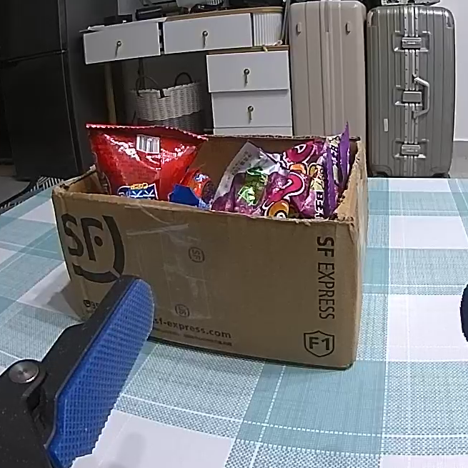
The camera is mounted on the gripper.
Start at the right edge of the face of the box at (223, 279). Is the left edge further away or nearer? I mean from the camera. further away
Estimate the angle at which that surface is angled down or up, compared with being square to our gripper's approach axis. 3° down
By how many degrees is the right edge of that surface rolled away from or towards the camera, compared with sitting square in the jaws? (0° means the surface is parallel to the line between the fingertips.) 13° towards the camera
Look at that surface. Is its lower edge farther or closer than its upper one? farther
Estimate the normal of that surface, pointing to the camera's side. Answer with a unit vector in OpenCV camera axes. [-0.37, 0.43, -0.82]
